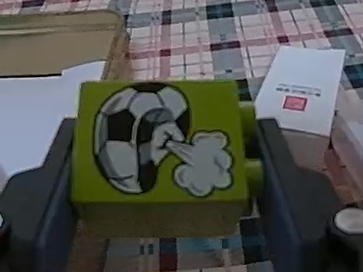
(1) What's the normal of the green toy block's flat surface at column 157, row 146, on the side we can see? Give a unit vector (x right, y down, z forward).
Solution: [0.04, -0.44, -0.90]
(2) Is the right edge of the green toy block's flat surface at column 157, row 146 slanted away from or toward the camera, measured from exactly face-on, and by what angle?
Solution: 0°.
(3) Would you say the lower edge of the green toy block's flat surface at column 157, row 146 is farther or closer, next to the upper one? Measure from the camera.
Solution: Closer.
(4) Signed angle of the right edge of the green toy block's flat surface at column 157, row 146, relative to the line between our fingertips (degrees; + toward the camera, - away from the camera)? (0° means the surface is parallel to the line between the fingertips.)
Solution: 0
